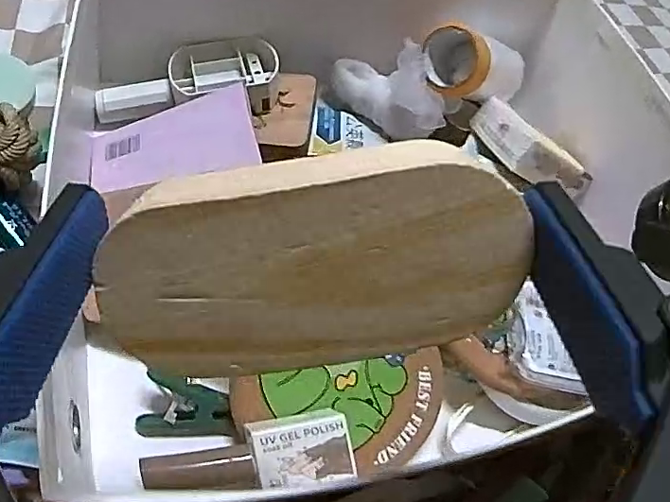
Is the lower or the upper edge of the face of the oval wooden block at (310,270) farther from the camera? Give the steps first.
Normal (right, down, forward): (0.07, 0.41, -0.91)
Result: lower
